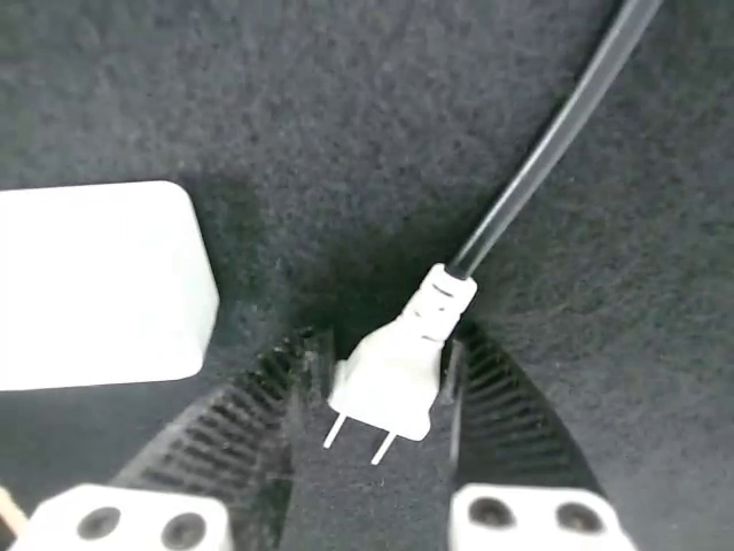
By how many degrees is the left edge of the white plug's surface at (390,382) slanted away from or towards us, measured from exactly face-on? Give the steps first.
Normal (right, down, forward): x=-0.15, y=0.31, z=-0.94
Result: Away by 8 degrees.
